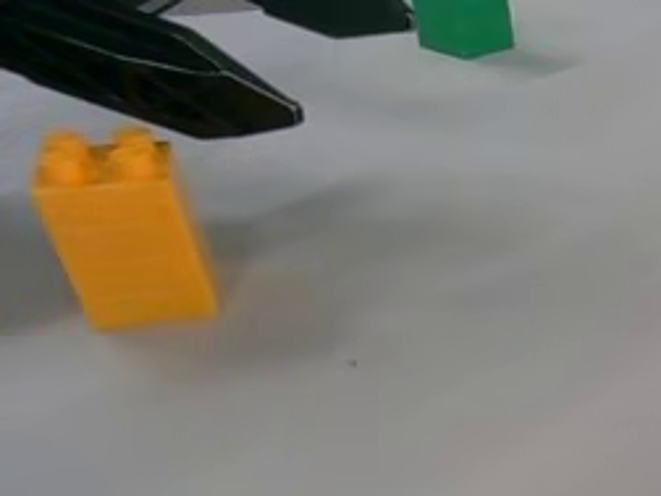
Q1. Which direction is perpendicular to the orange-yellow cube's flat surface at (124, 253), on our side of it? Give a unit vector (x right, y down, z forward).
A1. x=0.01, y=0.41, z=-0.91

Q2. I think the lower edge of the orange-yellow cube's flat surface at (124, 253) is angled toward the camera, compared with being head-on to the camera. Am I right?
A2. No.

